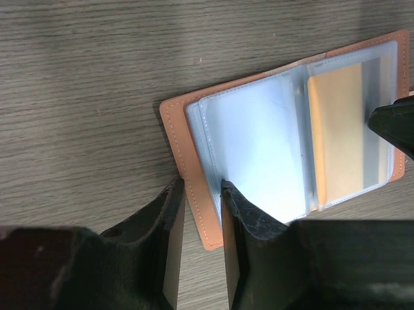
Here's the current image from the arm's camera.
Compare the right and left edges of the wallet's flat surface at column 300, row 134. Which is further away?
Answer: The right edge.
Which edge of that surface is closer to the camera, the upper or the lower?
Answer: The upper edge.
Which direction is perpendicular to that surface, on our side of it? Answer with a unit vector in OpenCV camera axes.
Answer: (0.20, 0.29, -0.93)
